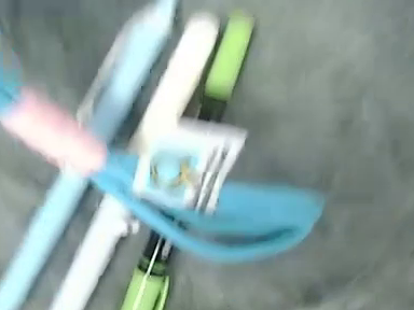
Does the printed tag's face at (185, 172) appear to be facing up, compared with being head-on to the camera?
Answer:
Yes.
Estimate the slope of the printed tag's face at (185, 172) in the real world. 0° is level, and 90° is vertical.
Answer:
19°.
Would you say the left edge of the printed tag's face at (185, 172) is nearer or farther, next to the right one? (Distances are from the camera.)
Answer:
Nearer.
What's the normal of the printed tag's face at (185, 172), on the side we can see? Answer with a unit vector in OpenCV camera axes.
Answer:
[0.32, -0.23, -0.92]
